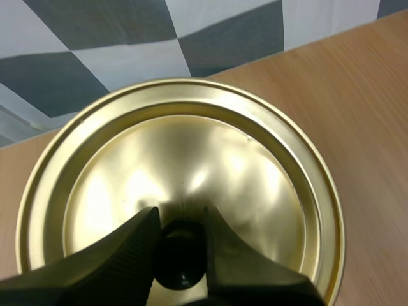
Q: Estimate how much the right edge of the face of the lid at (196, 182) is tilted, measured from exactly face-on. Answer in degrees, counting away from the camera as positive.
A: -3
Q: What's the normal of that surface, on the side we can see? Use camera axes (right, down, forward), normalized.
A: (-0.03, -0.09, -1.00)
